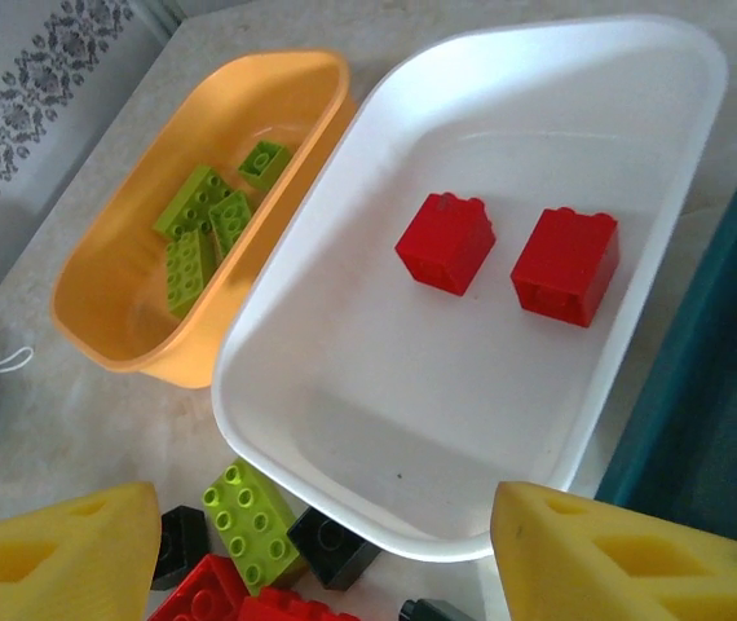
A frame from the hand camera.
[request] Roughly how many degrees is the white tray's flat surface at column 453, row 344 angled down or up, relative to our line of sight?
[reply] Up by 24°
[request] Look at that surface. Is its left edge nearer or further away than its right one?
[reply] Further away
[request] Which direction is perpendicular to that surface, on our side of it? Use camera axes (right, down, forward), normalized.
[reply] [-0.41, -0.45, -0.80]
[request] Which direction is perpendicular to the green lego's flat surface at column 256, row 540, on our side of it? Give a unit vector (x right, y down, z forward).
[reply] [-0.38, -0.49, -0.79]
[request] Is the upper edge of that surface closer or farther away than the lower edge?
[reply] Farther away
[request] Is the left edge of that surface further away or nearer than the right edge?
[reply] Further away
